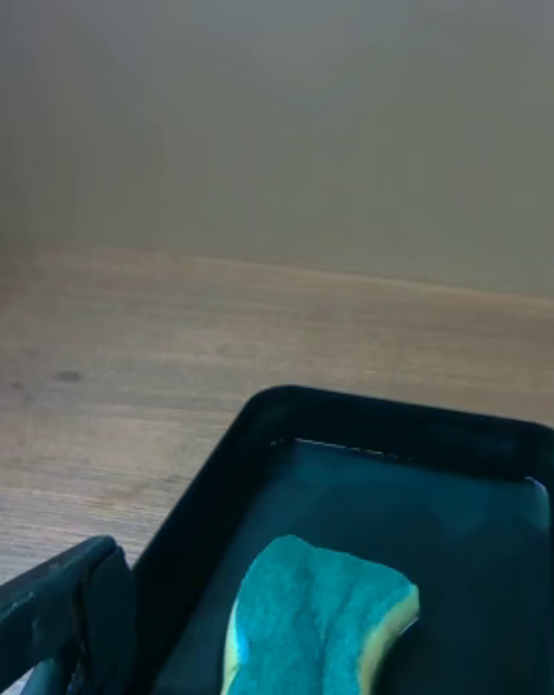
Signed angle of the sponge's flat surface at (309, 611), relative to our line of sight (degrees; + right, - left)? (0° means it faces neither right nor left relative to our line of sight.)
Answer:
-2
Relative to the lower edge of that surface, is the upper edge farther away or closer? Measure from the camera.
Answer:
Farther away
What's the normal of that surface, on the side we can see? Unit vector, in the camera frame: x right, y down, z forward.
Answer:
x=-0.03, y=-0.84, z=-0.53
